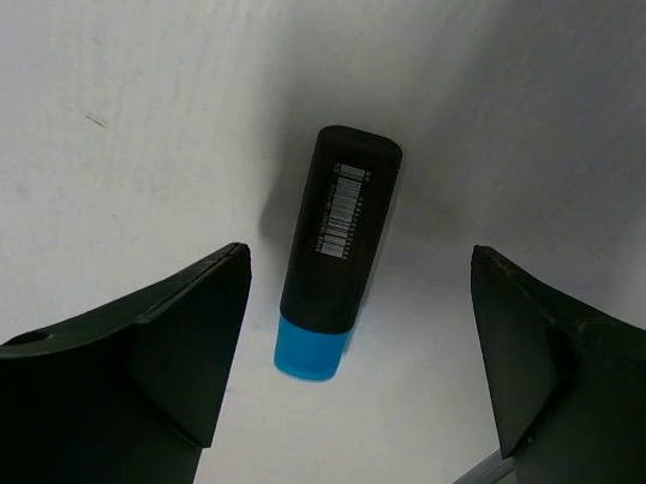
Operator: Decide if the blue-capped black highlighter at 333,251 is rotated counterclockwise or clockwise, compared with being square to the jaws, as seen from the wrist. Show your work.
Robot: Ends: upper 361,131; lower 303,379
Axis, lower to upper (right, down, forward): (0.16, -0.77, -0.62)
Fingers: (0.07, -0.82, 0.56)
Result: CW.
